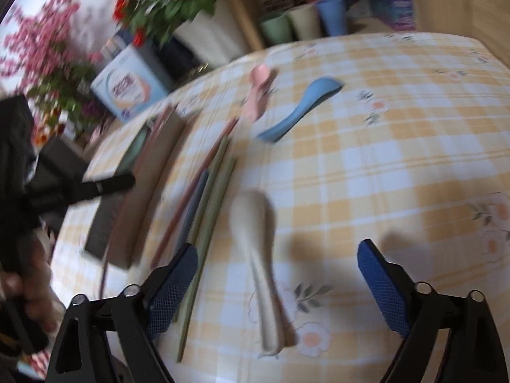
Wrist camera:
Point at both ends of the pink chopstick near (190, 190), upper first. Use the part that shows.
(236, 116) and (152, 268)
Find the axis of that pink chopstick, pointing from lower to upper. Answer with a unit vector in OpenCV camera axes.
x=0.39, y=-0.85, z=0.36
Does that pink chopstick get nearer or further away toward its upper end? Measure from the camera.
Further away
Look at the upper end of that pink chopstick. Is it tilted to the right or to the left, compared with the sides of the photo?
Right
